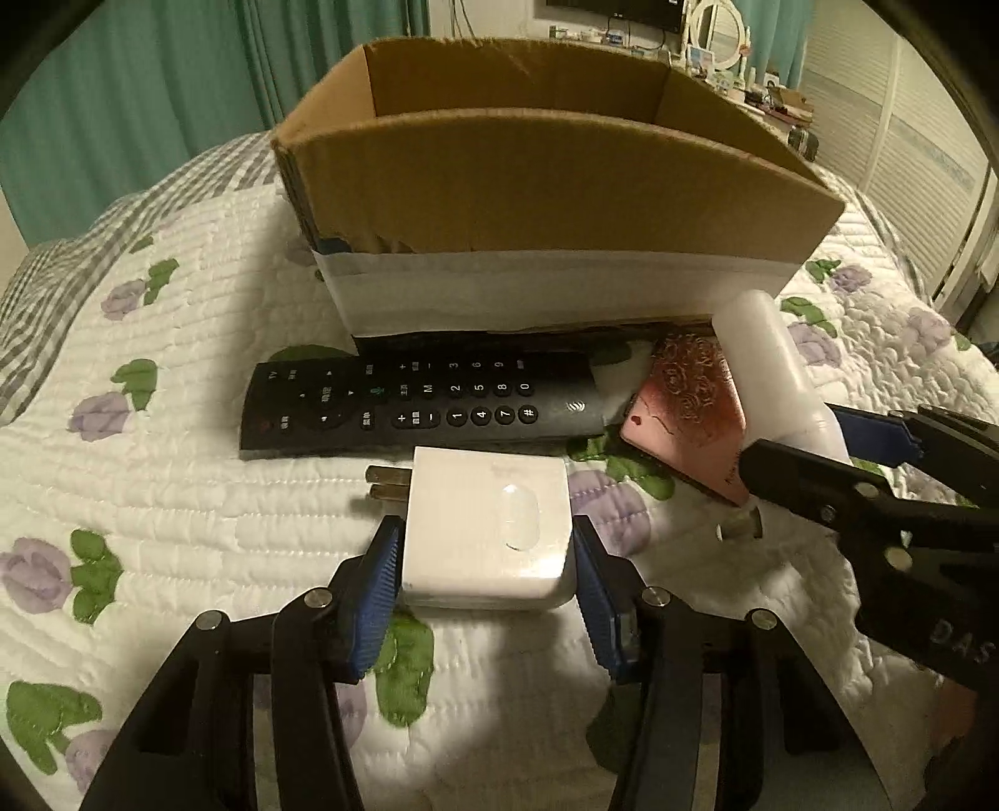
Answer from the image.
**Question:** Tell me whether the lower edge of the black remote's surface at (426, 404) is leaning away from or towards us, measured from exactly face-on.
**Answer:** Towards

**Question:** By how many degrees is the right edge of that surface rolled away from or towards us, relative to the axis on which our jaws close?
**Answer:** 5° away

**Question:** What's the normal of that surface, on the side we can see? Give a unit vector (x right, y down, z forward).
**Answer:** (0.14, -0.45, -0.88)

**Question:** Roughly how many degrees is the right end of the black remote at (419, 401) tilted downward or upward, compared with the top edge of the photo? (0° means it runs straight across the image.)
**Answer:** 3° up

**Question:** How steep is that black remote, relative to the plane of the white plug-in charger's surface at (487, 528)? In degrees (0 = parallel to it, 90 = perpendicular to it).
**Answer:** 2°

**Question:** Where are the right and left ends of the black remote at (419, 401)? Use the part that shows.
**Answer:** (602, 394) and (237, 412)

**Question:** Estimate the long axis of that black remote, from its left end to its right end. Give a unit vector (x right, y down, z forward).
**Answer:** (0.98, -0.04, 0.17)

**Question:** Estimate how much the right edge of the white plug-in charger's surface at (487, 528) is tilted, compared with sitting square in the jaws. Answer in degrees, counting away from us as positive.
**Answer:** 6

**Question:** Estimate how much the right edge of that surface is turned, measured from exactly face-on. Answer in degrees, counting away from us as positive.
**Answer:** 8

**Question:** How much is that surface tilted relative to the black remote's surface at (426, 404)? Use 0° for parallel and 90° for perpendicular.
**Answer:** 10°

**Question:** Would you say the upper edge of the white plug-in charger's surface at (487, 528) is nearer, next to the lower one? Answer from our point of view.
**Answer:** No

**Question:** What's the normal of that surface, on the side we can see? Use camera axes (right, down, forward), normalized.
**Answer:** (0.15, -0.59, -0.79)

